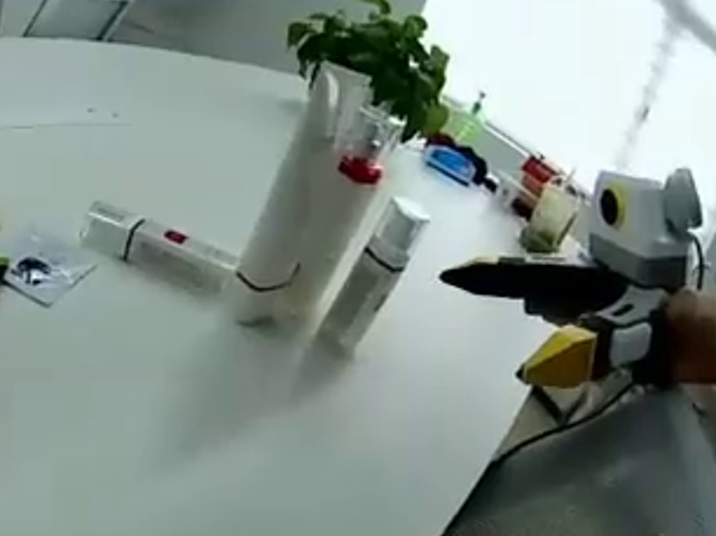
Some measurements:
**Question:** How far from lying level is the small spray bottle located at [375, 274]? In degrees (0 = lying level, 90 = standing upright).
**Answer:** 88 degrees

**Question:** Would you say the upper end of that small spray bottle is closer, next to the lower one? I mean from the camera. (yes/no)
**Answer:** yes

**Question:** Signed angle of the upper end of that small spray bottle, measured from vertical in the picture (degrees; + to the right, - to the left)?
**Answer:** 29

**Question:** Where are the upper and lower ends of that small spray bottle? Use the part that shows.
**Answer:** [412, 202] and [334, 344]

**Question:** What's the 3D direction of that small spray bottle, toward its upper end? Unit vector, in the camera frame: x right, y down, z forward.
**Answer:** (0.46, -0.81, -0.36)

